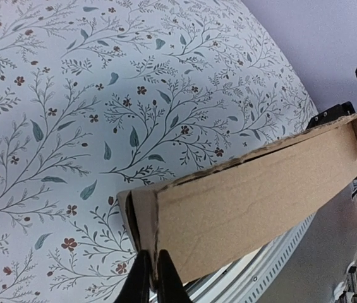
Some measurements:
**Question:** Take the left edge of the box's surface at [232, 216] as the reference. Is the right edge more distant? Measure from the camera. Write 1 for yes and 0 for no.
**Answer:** 1

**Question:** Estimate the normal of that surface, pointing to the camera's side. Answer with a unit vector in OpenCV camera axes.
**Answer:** (0.37, -0.15, -0.92)

